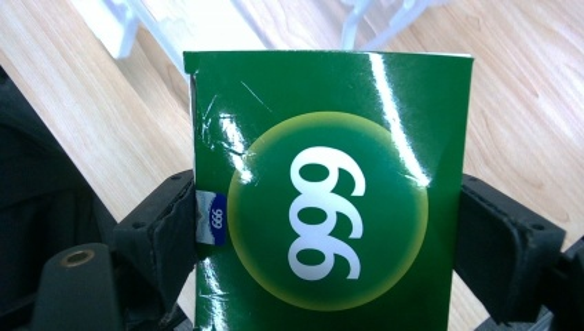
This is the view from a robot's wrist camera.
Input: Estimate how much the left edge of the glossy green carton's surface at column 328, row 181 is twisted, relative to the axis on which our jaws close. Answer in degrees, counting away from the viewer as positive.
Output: 3
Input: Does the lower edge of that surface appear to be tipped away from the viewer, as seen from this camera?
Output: yes
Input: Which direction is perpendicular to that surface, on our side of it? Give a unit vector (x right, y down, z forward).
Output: x=-0.05, y=0.12, z=-0.99
